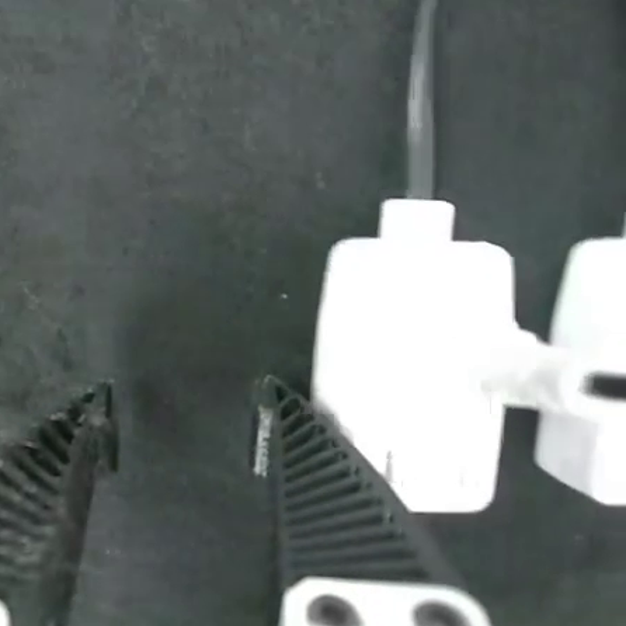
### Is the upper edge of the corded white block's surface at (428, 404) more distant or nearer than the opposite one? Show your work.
Normal (right, down, forward): [0.24, 0.18, -0.95]
Result: Nearer

